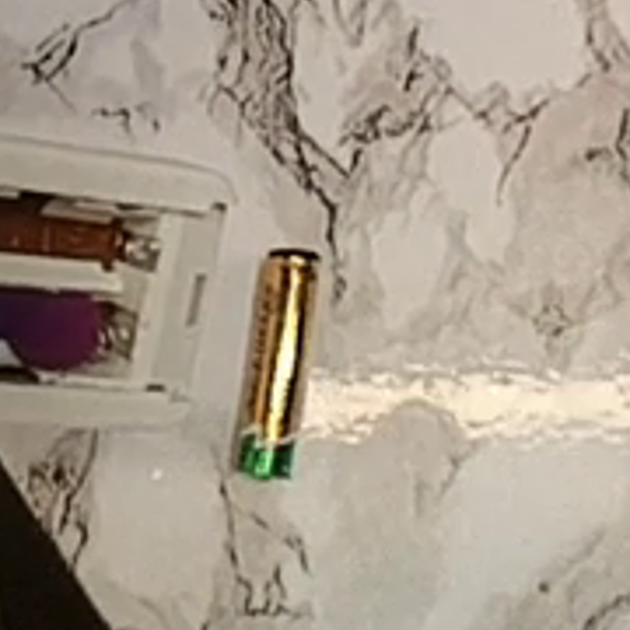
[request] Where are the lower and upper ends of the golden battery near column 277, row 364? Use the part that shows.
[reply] column 263, row 478 and column 287, row 249
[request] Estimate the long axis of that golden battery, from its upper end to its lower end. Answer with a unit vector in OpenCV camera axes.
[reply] (-0.06, 0.99, -0.11)
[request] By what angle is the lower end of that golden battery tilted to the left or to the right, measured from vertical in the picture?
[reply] 6 degrees left
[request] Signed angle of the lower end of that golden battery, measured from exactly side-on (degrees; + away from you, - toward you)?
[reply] -4
